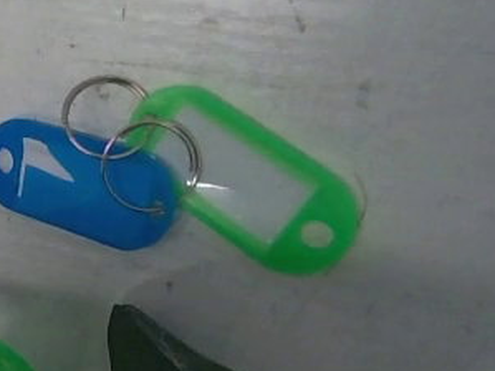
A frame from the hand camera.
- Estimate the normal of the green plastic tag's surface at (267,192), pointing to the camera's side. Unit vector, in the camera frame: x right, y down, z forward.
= x=-0.15, y=0.20, z=-0.97
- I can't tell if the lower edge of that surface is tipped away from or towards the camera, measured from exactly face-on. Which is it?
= away from the camera
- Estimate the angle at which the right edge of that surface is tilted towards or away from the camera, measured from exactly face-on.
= towards the camera by 7°
